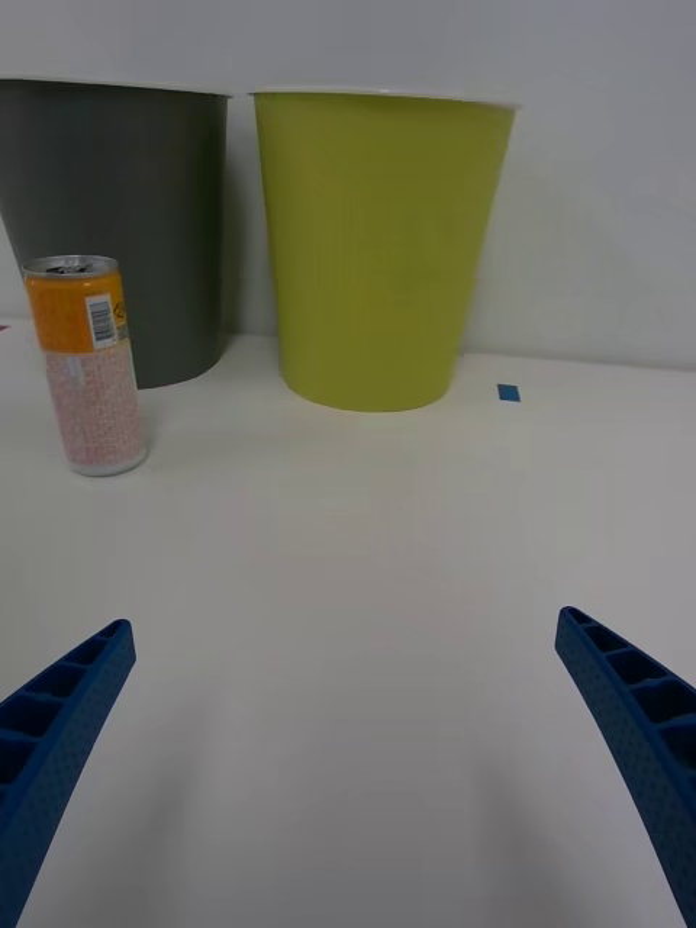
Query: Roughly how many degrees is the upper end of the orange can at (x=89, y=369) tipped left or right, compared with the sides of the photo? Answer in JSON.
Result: {"direction": "left", "degrees": 9}
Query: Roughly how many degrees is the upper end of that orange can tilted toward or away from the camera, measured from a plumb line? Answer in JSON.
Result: {"direction": "none", "degrees": 0}
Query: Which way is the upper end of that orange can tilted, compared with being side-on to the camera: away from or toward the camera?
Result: toward
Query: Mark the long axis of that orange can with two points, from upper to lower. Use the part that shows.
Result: (x=71, y=255) and (x=107, y=475)
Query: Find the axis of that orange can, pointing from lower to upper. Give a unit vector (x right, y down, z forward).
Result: [0.07, -0.86, -0.51]
